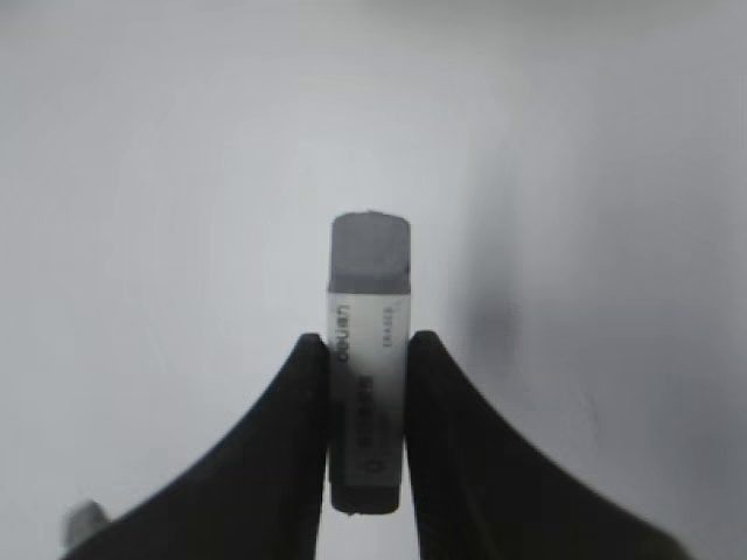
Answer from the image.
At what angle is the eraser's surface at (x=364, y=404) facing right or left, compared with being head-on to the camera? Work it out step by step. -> Normal (right, down, forward): (0.03, 0.29, -0.96)
Result: Right by 1 degree
